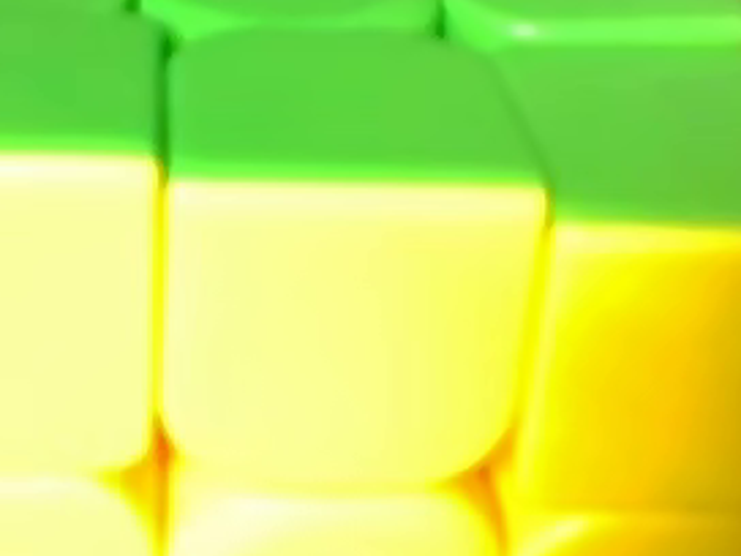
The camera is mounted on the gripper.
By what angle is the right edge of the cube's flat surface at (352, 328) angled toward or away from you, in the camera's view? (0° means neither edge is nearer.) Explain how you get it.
Normal (right, down, forward): x=0.08, y=0.59, z=-0.80
Result: 5 degrees away from me.
